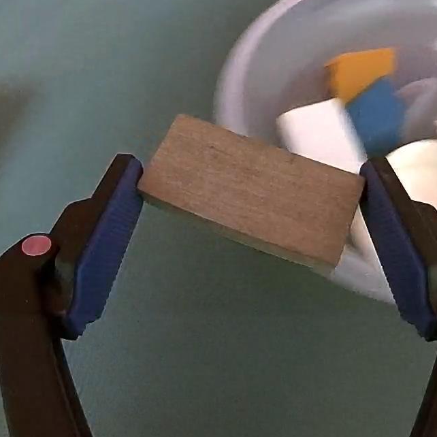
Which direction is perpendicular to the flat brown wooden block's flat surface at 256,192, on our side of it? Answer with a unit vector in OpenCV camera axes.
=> x=-0.10, y=-0.22, z=-0.97
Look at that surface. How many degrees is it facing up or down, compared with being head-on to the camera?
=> 16 degrees up
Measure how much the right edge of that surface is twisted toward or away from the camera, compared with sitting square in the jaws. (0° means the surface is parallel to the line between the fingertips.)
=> 2 degrees toward the camera
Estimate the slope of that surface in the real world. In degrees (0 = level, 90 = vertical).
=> 16 degrees
